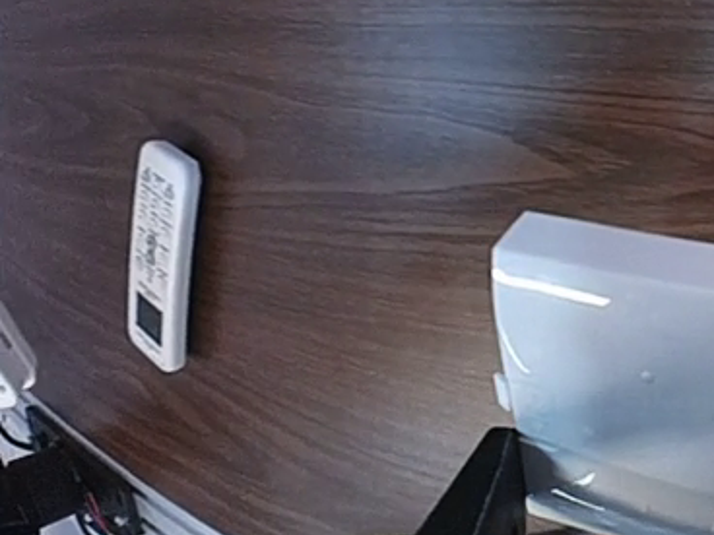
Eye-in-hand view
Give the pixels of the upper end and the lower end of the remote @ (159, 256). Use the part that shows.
(170, 143) and (156, 370)

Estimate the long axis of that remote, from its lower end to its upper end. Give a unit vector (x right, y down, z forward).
[0.18, -0.90, -0.40]

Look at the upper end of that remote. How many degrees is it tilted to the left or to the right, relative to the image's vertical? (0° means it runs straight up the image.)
right by 4 degrees

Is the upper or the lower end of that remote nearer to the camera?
upper

